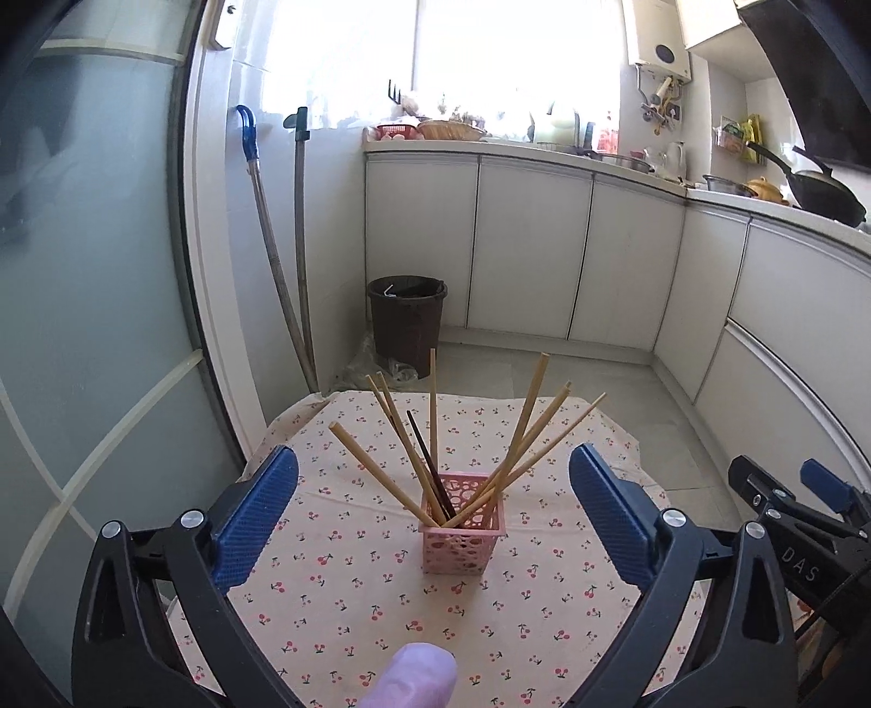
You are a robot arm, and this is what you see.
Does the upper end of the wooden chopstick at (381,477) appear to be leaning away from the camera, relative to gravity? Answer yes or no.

yes

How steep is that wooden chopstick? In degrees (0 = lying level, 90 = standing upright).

58 degrees

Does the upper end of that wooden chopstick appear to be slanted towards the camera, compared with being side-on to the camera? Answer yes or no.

yes

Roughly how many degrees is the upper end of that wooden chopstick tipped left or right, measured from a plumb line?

31 degrees left

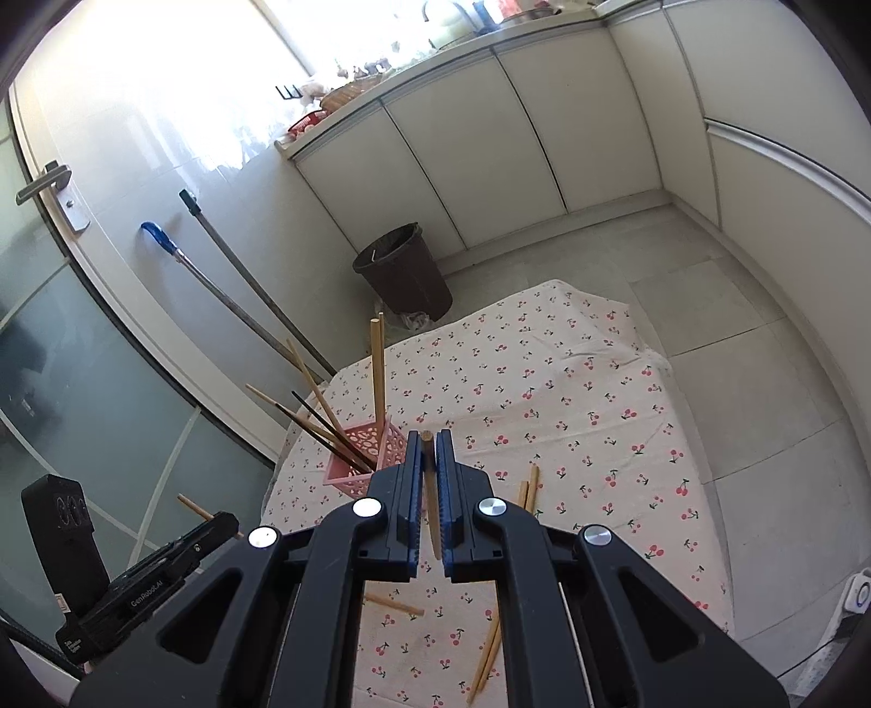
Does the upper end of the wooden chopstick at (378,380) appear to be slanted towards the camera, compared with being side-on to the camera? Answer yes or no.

yes

